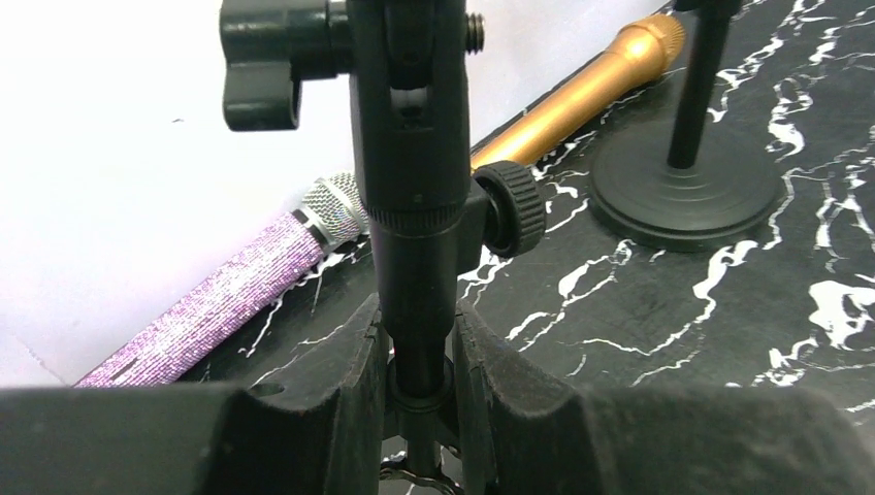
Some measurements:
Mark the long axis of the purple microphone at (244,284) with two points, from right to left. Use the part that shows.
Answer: (361,185) and (98,407)
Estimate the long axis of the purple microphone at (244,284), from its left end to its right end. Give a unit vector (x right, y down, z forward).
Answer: [0.69, -0.66, 0.29]
